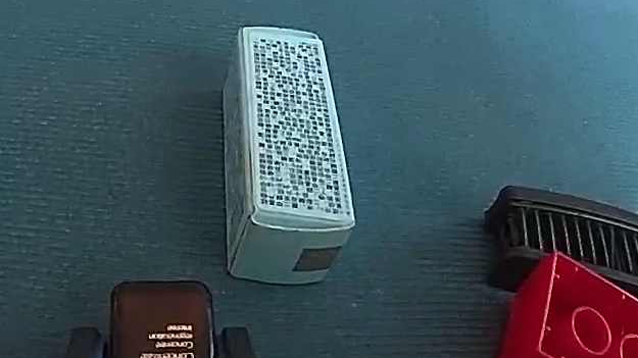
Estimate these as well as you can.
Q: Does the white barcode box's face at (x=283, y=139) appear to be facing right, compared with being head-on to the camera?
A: Yes.
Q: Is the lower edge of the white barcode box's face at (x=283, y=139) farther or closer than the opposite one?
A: Closer.
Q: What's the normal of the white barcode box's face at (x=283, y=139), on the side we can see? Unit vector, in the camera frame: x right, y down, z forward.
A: [0.31, -0.63, -0.72]
